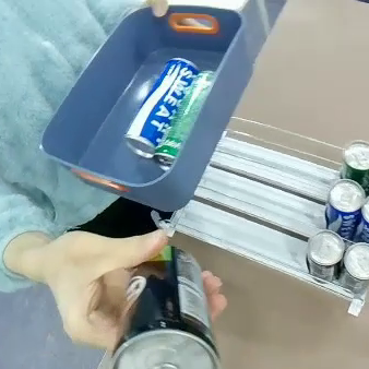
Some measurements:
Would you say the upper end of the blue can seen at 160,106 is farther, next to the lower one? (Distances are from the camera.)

yep

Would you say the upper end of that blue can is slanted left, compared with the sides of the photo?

nope

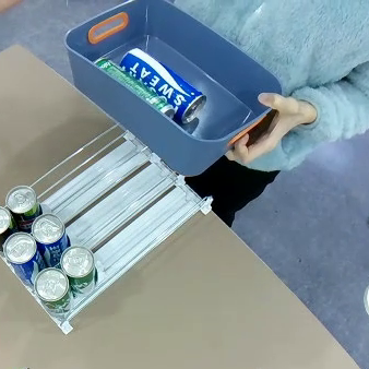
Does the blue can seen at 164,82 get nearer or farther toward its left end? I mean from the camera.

farther

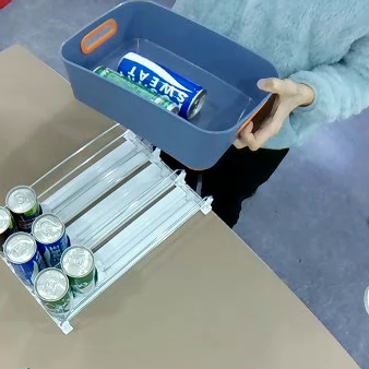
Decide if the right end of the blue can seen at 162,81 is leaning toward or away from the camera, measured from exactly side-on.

toward

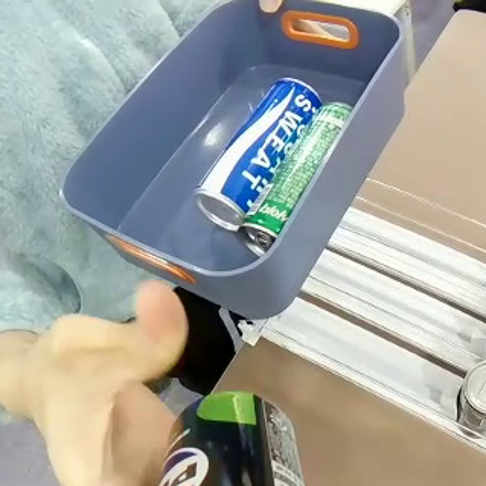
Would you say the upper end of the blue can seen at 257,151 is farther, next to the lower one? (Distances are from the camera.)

yep

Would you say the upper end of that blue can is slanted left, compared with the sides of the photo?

nope

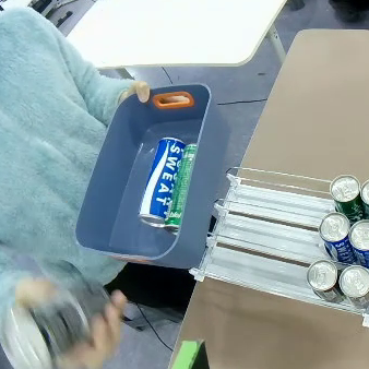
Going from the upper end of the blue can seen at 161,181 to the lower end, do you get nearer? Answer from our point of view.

yep

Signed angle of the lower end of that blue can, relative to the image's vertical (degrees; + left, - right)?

16

